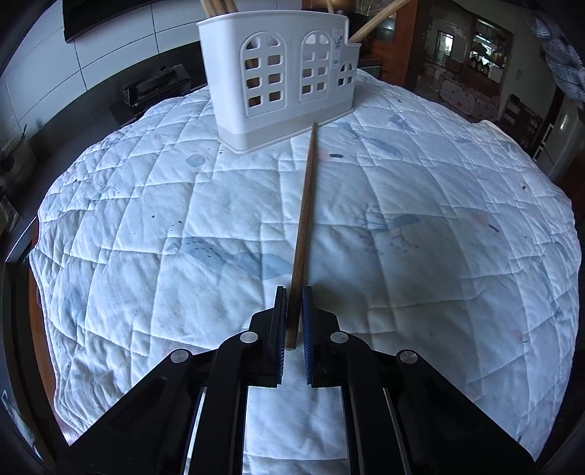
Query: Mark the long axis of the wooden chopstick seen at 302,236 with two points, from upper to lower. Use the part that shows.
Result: 315,122 and 288,349
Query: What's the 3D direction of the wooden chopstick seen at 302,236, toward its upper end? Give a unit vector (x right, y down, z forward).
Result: [0.12, -0.82, 0.57]
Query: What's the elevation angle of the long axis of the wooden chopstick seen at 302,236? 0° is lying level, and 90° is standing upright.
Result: 0°
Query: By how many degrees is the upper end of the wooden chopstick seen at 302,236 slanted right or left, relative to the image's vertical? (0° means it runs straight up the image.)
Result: 7° right
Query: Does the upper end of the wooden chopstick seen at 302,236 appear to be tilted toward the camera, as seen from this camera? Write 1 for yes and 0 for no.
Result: 0
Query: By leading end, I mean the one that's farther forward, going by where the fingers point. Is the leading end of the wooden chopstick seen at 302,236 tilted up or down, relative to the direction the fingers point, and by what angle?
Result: 40° up
